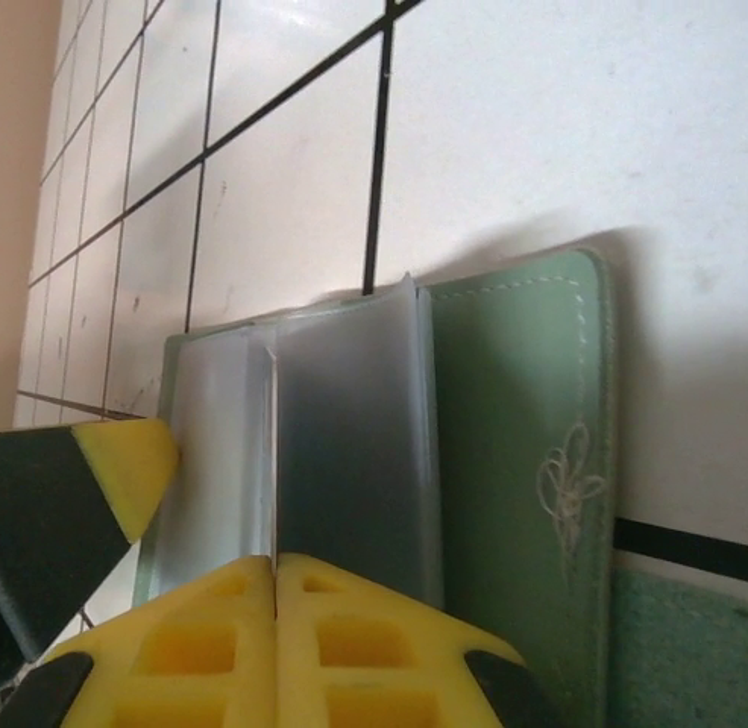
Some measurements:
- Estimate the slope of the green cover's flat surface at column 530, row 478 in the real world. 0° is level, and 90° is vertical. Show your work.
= Normal (right, down, forward): x=-0.75, y=-0.10, z=-0.65
Up: x=-0.76, y=-0.11, z=-0.64
Result: 1°
